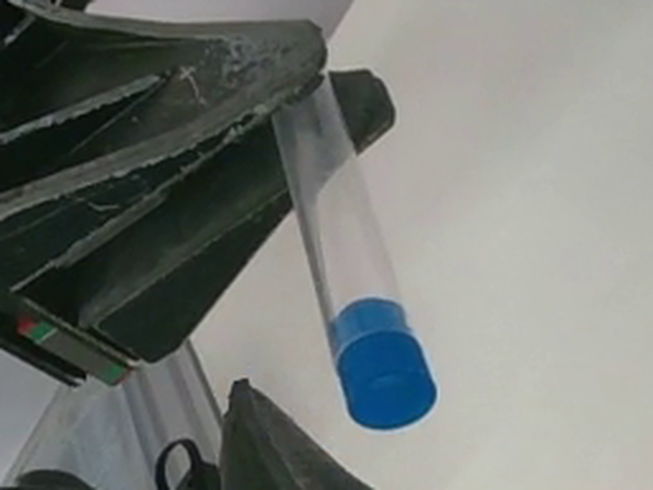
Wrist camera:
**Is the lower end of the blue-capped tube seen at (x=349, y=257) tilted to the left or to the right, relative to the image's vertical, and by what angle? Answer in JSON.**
{"direction": "right", "degrees": 16}

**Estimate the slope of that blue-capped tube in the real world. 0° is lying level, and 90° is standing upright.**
1°

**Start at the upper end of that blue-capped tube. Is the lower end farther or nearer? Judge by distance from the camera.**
nearer

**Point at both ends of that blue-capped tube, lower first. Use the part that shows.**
(x=396, y=428) and (x=301, y=87)

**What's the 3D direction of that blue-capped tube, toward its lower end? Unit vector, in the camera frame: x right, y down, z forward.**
(0.17, 0.67, -0.72)

